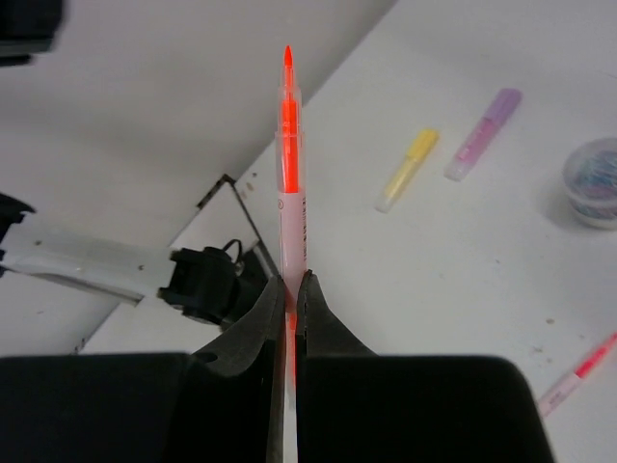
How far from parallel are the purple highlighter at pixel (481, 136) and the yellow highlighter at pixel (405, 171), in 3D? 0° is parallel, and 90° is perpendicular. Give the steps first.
Ends: upper (515, 88); lower (450, 179)
Axis, lower to upper (right, down, forward): x=0.57, y=-0.81, z=-0.08
Other ends: upper (433, 129); lower (379, 211)
Other axis, lower to upper: x=0.53, y=-0.84, z=-0.10
Result: 3 degrees
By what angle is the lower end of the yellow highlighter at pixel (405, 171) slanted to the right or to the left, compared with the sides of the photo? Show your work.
Ends: lower (379, 211); upper (433, 129)
Result: 33 degrees left
